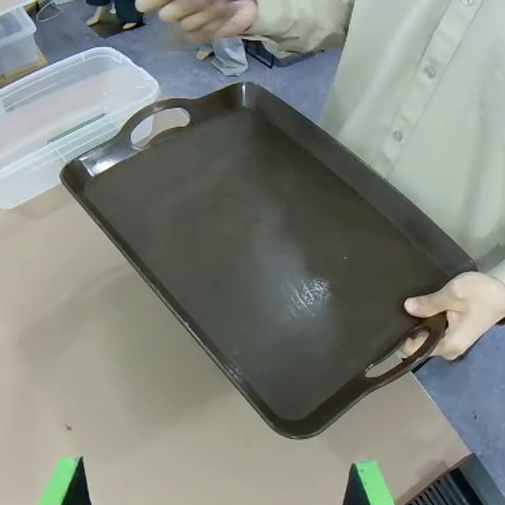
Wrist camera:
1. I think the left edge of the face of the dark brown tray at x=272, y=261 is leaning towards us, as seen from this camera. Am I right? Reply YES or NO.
YES
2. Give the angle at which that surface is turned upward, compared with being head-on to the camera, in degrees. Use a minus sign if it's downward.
34
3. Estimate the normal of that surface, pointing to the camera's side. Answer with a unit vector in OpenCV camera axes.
[0.10, -0.57, -0.81]
